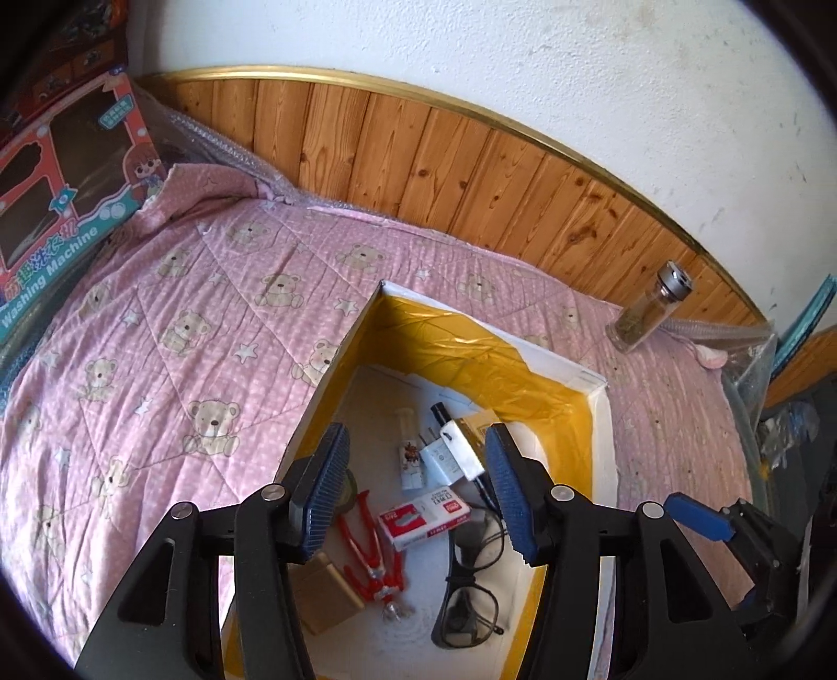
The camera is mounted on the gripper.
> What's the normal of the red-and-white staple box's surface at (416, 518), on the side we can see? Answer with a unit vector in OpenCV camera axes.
x=0.05, y=-0.77, z=-0.64
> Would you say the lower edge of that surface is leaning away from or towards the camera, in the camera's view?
towards
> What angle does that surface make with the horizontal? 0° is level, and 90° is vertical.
18°
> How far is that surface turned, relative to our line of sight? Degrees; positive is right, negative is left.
3
